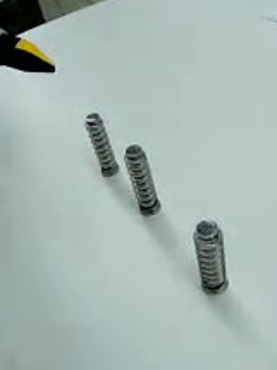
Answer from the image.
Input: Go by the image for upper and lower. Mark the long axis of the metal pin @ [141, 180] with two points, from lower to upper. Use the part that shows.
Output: [152, 214] and [131, 145]
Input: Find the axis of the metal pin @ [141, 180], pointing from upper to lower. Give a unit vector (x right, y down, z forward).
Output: [0.22, 0.72, 0.66]
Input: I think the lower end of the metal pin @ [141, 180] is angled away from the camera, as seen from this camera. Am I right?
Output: yep
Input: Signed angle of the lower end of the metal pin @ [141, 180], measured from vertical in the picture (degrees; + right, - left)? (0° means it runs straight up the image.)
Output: 17
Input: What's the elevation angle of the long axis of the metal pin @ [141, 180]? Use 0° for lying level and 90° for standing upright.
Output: 90°
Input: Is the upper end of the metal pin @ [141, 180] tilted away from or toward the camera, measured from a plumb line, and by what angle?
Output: 0°
